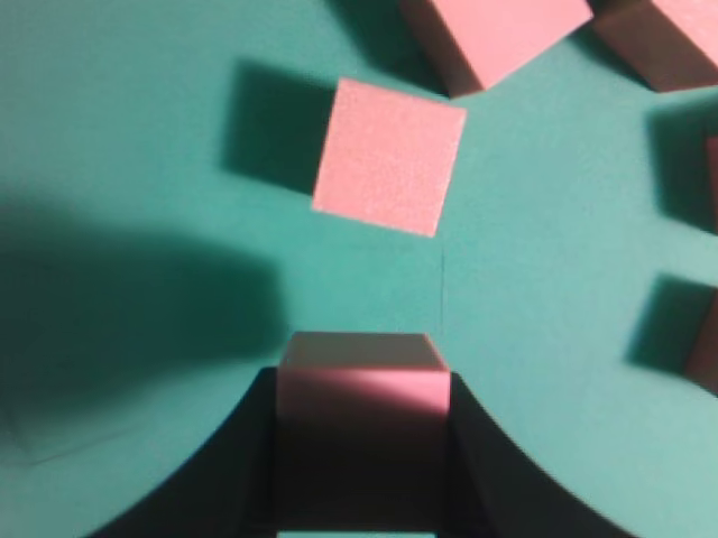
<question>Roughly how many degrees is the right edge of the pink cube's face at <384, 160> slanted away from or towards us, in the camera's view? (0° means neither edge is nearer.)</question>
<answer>6 degrees away from us.</answer>
